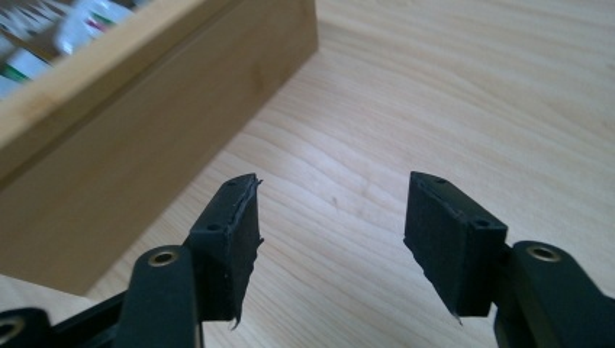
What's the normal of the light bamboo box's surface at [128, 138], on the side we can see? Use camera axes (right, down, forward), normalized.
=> (0.83, 0.43, -0.36)
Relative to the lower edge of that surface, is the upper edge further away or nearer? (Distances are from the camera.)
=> Nearer
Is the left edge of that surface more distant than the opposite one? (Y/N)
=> N
